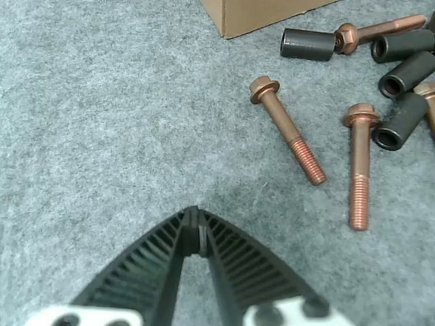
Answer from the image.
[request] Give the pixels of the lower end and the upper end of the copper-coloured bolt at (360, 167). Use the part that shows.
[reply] (358, 230) and (362, 103)
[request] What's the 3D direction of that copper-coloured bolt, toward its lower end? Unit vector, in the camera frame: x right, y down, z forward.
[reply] [-0.17, 0.94, -0.31]
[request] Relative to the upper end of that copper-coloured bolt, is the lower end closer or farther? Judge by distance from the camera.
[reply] Closer
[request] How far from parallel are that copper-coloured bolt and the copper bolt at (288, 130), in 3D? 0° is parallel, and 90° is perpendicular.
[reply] 36°
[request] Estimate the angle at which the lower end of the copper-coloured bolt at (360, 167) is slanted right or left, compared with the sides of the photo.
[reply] Left by 2°
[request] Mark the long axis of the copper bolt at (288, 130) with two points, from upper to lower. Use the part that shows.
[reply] (256, 79) and (321, 183)
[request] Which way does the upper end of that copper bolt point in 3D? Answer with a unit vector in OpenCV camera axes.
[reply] [-0.44, -0.85, 0.30]
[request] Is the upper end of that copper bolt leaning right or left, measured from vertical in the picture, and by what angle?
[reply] Left by 32°
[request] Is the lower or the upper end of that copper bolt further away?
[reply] The upper end
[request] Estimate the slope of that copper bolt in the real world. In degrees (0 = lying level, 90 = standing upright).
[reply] 4°
